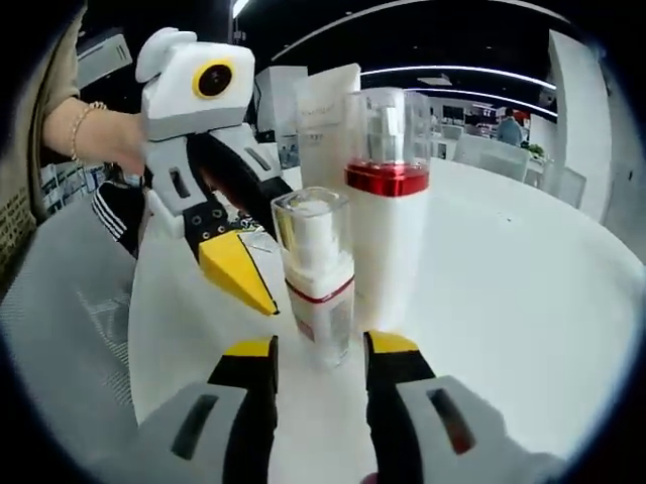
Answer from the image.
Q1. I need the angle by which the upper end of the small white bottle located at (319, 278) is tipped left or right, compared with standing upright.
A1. 0 degrees.

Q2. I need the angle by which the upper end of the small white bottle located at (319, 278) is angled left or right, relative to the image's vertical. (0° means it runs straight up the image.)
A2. Left by 7 degrees.

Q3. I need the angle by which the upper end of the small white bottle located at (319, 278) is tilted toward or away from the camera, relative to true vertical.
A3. Away from the camera by 6 degrees.

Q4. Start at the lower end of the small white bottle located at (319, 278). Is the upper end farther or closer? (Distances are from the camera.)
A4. Closer.

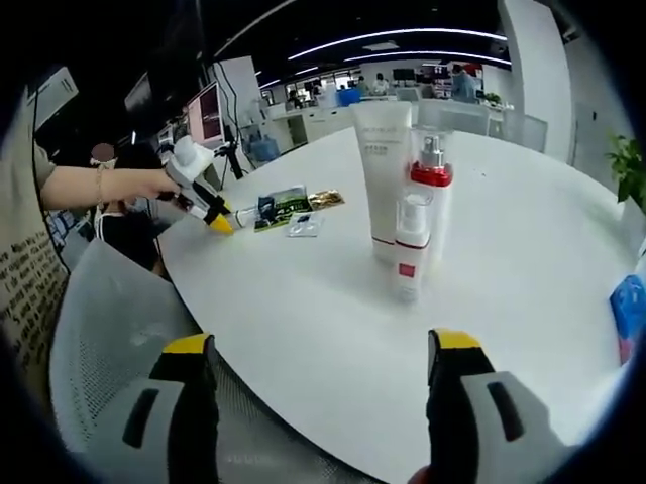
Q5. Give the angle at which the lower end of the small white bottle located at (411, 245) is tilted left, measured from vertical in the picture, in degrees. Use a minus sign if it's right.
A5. 7

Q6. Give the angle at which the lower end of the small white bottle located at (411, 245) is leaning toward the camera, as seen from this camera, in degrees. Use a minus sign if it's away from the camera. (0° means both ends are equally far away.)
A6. -37

